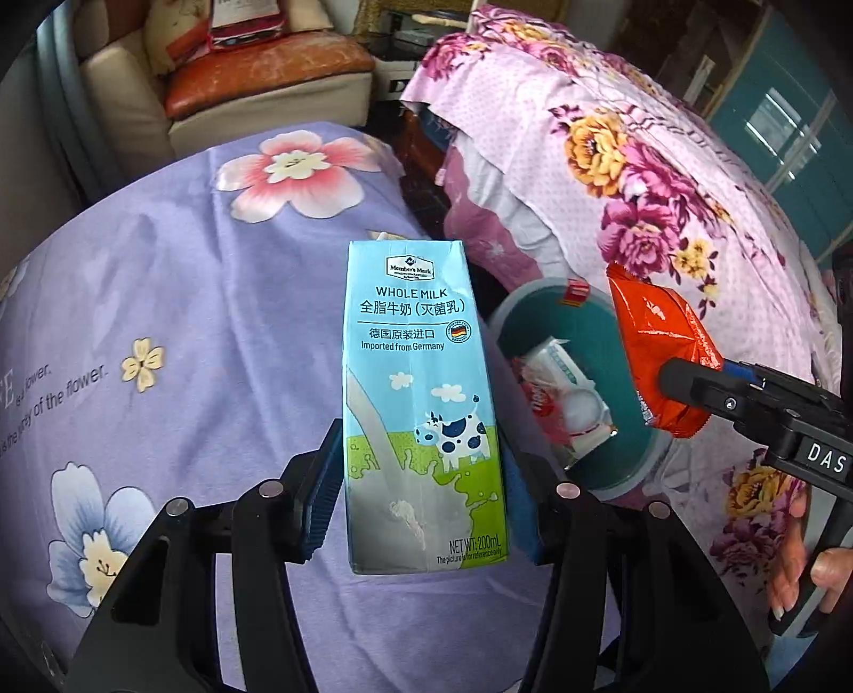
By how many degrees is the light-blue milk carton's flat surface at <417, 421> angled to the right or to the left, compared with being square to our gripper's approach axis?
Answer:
4 degrees right.
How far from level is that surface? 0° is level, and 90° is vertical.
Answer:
4 degrees.
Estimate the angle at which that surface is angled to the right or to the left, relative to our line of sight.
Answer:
4 degrees right.
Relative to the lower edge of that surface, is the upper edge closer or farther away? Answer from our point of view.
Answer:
Farther away.
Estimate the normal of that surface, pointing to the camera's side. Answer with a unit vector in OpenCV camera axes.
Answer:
x=0.10, y=-0.42, z=-0.90
